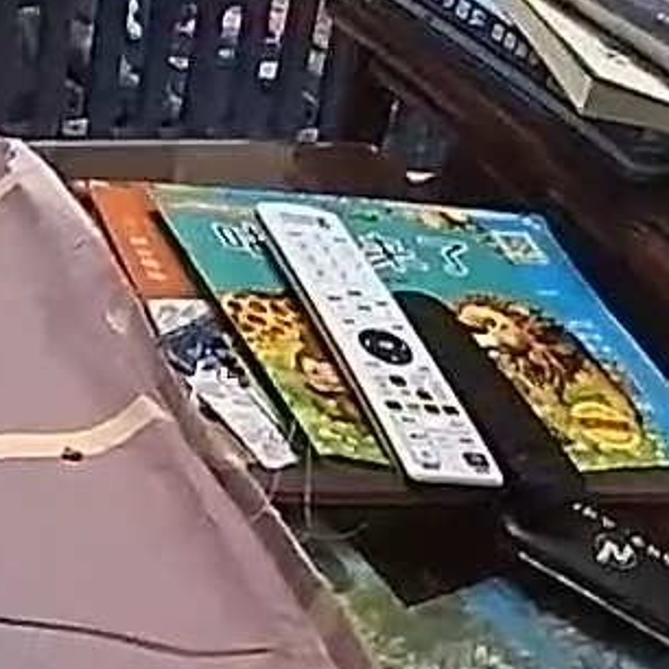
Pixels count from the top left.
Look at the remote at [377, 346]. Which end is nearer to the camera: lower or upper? the lower end
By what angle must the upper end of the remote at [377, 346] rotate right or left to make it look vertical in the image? turn it 32 degrees right
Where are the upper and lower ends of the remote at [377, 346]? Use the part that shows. [276, 193] and [472, 503]
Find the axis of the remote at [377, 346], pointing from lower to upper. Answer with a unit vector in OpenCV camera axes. x=-0.37, y=-0.58, z=0.73
